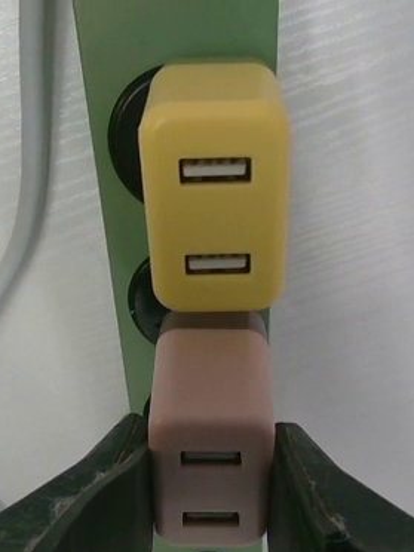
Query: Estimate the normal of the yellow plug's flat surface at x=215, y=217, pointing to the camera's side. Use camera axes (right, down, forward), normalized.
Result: (-0.01, 0.47, -0.88)
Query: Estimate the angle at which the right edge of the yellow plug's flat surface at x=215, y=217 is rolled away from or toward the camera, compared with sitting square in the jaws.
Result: 1° away from the camera
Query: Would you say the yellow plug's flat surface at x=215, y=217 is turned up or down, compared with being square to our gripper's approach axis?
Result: up
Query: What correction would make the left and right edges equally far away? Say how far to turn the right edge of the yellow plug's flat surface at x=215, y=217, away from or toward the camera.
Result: 0°
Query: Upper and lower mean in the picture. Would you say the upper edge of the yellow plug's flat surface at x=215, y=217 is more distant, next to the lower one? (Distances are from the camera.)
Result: no
